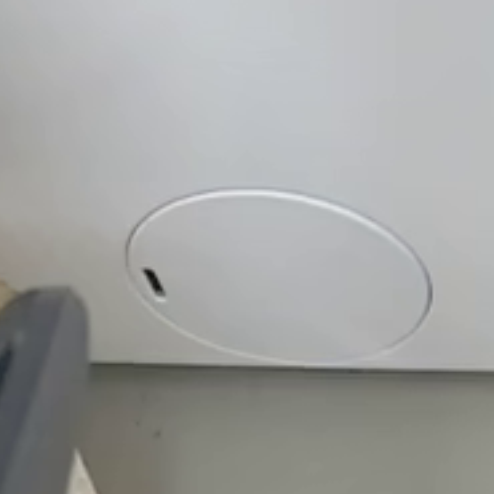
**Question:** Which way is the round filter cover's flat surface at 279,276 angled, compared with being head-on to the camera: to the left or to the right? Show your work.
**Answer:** Normal (right, down, forward): x=-0.16, y=0.81, z=-0.56
Result: Left

